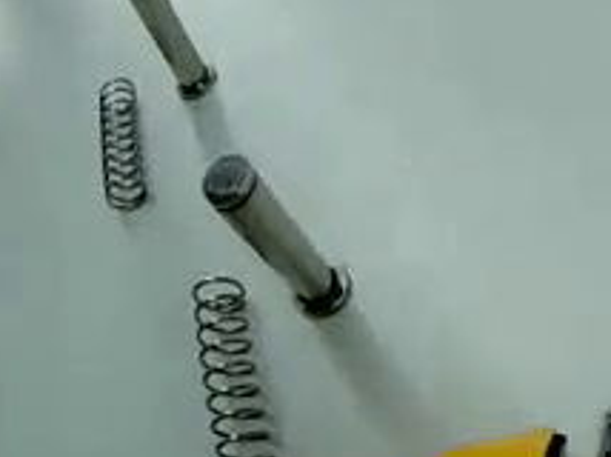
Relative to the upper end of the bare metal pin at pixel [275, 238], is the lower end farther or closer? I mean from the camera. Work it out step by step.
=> Ends: lower [340, 310]; upper [214, 162]
Axis, upper to lower (right, down, forward): (0.36, 0.45, 0.82)
Result: farther
